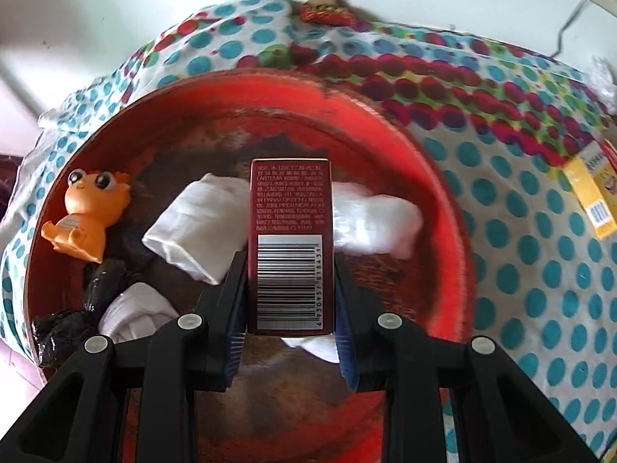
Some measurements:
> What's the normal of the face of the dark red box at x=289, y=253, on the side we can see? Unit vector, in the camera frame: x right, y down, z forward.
[0.08, -0.13, -0.99]
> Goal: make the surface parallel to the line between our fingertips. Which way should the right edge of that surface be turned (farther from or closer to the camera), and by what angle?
turn it closer to the camera by 1 degree
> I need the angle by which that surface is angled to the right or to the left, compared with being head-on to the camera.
right by 1 degree
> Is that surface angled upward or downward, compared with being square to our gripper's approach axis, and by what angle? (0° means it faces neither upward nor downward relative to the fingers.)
up by 32 degrees
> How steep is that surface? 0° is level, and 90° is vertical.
12 degrees
